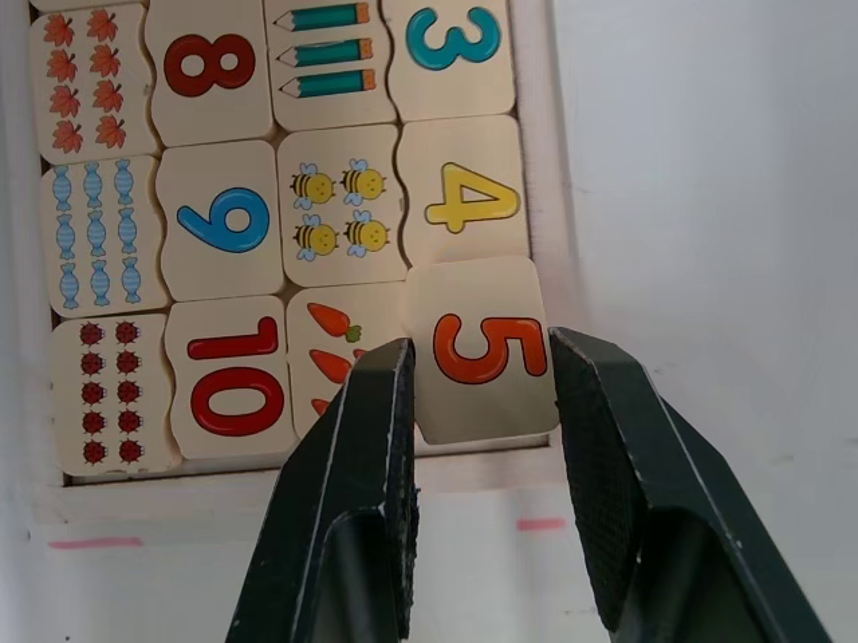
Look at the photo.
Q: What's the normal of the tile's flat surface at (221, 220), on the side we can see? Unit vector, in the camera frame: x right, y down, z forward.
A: x=-0.03, y=0.02, z=-1.00
